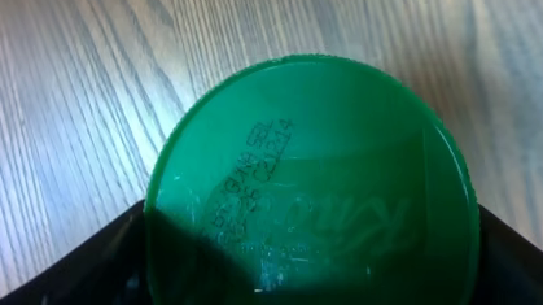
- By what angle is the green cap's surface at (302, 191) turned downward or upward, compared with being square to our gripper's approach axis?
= 34 degrees up
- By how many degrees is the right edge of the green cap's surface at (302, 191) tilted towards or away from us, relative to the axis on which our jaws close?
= 3 degrees towards
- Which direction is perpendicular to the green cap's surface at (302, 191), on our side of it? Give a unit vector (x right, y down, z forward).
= [-0.16, 0.02, -0.99]
